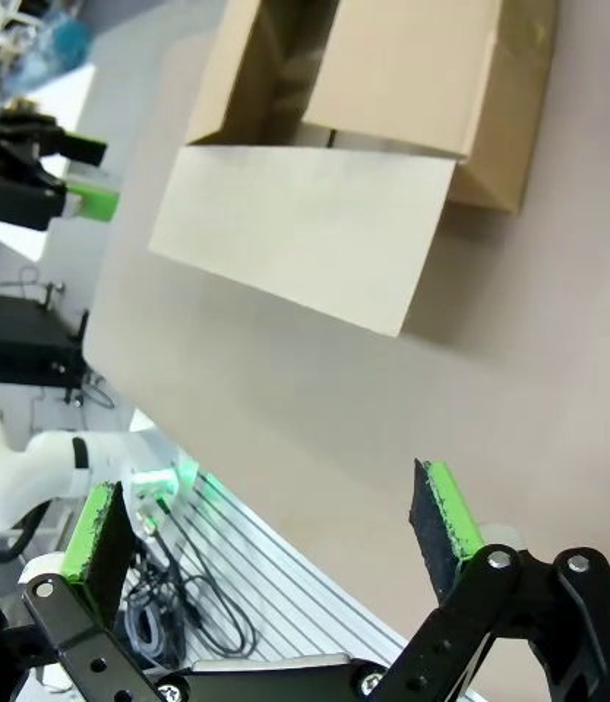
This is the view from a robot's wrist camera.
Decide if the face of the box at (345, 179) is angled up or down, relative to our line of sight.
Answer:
Up.
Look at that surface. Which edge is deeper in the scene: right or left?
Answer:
The left edge.
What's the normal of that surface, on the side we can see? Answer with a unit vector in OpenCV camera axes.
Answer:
[-0.69, -0.11, -0.72]
